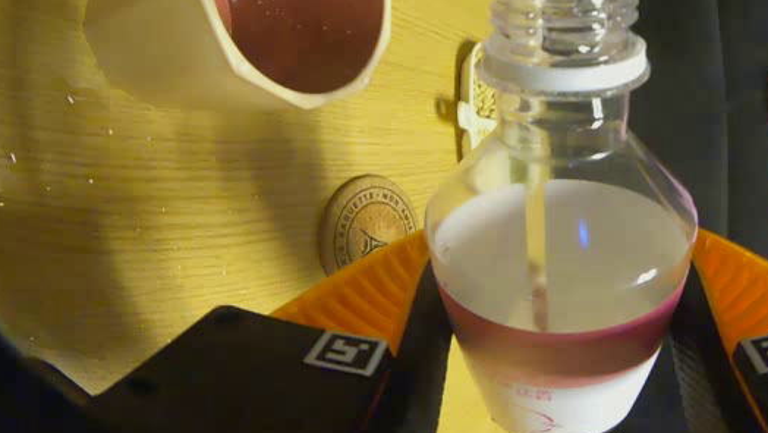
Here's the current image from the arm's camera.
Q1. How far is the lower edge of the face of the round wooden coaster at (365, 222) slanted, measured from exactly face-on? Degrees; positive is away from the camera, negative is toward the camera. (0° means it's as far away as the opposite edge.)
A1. 1

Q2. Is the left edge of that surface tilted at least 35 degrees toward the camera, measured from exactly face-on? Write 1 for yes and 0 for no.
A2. 1

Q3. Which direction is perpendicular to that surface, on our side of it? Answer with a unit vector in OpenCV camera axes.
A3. (0.76, -0.01, -0.64)

